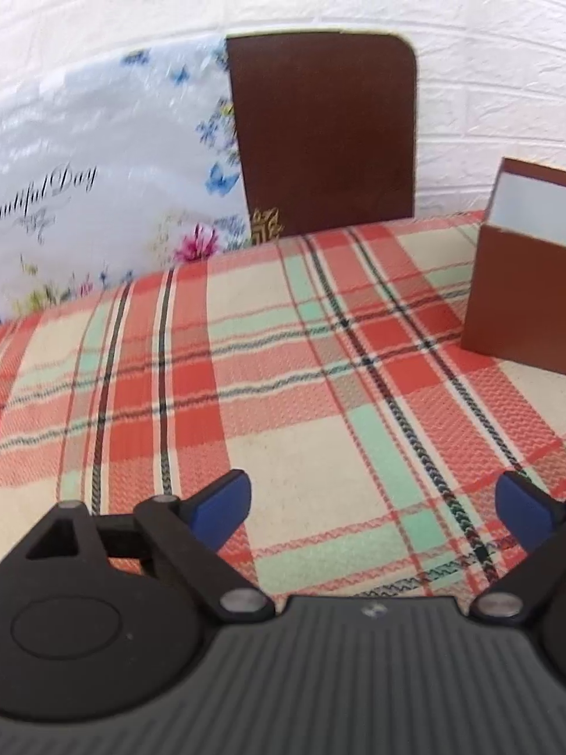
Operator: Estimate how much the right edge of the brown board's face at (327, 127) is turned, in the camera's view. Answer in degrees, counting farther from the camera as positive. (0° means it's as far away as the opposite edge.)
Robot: 16
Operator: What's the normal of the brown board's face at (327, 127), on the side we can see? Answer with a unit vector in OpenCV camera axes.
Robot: x=0.22, y=0.59, z=-0.77
